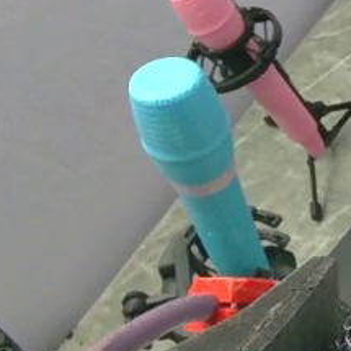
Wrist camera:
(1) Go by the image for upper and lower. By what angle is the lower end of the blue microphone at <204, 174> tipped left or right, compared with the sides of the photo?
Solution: 23 degrees right
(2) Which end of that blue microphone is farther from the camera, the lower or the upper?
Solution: lower
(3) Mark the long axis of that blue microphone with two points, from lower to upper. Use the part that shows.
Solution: <251, 282> and <155, 60>
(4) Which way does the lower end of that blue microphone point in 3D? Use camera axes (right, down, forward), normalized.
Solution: [0.29, 0.66, 0.69]
